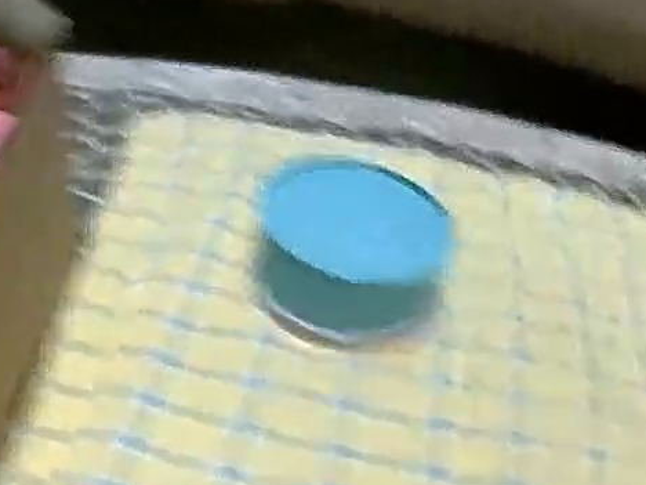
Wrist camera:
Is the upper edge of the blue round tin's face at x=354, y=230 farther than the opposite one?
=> yes
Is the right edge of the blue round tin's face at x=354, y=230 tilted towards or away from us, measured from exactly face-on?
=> away
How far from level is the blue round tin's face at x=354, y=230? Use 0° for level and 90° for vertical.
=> 2 degrees
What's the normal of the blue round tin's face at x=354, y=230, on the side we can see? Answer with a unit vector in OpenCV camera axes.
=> x=0.16, y=-0.79, z=-0.59
